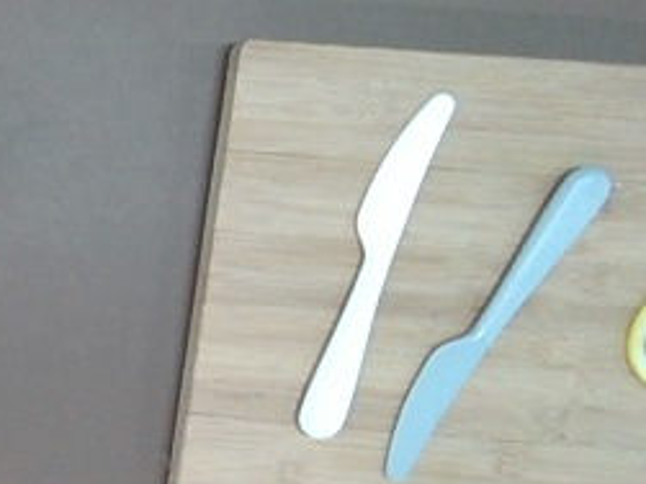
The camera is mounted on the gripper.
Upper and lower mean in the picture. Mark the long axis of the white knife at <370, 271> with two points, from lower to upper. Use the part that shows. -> <316, 438> and <427, 91>
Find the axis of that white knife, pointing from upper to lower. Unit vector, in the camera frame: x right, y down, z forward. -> [-0.25, 0.97, -0.04]
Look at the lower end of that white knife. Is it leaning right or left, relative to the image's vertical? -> Left
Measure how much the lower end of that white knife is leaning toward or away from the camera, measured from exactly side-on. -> 2° toward
